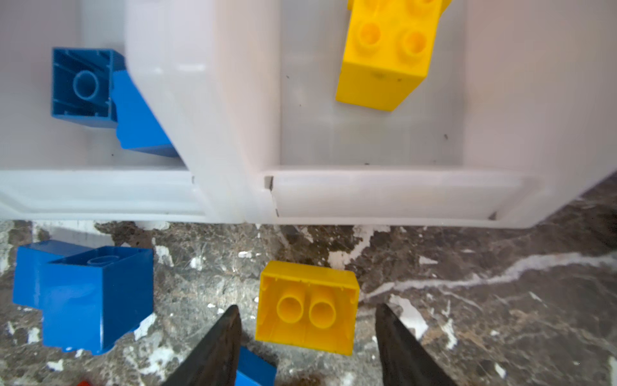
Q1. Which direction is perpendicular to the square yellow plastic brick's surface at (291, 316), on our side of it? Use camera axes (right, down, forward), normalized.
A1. x=-0.07, y=-0.02, z=-1.00

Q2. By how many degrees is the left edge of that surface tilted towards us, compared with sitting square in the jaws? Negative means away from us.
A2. -5

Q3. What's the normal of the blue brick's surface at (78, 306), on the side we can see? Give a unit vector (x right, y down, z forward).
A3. x=-0.07, y=0.03, z=-1.00

